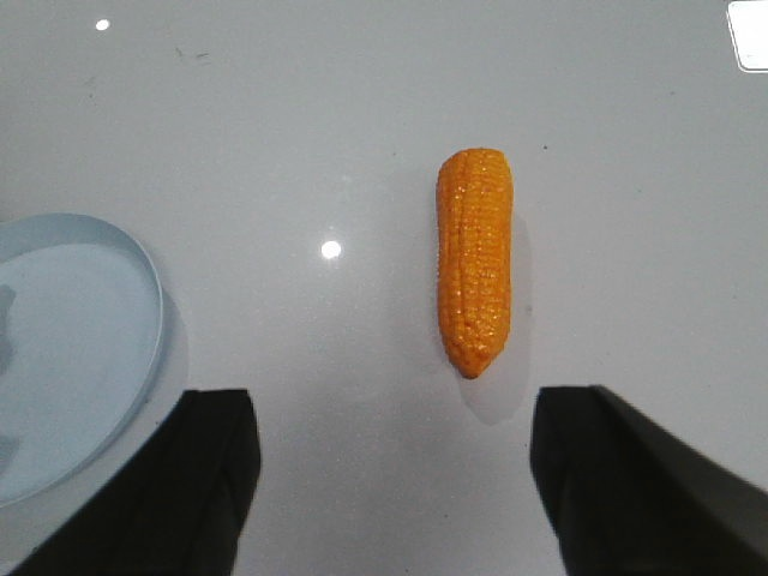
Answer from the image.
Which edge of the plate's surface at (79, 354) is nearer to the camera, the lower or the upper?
lower
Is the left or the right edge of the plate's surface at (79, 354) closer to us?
right
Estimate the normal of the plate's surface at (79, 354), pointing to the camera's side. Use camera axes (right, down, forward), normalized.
x=-0.11, y=-0.45, z=-0.89
